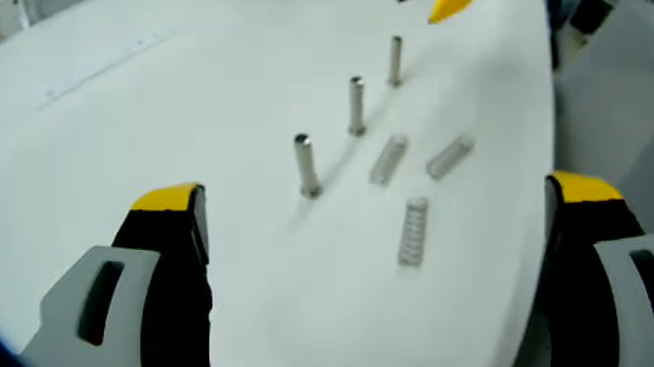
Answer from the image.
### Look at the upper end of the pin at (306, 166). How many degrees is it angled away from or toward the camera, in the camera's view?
toward the camera by 49 degrees

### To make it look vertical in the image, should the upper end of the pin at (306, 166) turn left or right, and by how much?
turn it right by 11 degrees

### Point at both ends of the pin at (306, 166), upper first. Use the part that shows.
(300, 133) and (313, 198)

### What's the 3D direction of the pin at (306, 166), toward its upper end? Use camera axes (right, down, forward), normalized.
(-0.07, -0.61, -0.79)

